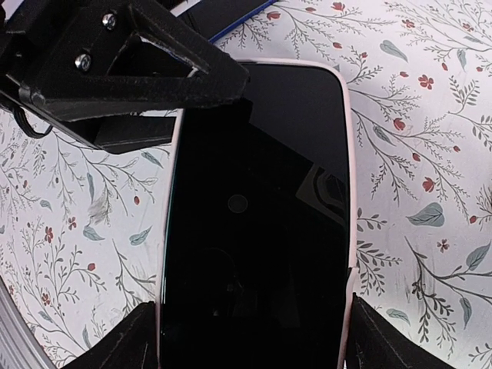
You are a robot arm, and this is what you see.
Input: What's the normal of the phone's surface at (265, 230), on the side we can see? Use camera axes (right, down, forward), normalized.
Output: (-0.06, -0.25, -0.97)
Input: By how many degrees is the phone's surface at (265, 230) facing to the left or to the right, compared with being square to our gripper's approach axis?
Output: 3° to the left
